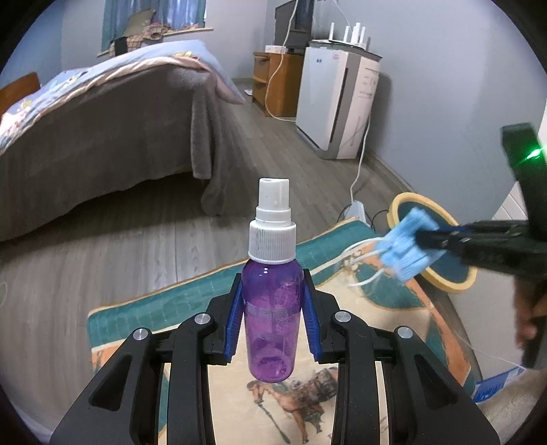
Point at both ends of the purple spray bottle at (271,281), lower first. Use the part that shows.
(269,382) and (274,178)

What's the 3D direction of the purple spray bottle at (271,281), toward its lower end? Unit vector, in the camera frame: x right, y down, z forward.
(-0.03, 1.00, -0.05)

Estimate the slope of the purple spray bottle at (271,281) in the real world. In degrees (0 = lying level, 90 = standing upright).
40 degrees

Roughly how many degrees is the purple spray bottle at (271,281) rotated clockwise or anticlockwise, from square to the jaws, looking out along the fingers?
clockwise by 1 degree

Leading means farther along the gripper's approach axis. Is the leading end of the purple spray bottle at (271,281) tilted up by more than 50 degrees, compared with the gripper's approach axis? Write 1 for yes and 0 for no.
1

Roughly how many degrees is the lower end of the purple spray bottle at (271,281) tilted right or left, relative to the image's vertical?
left by 1 degree

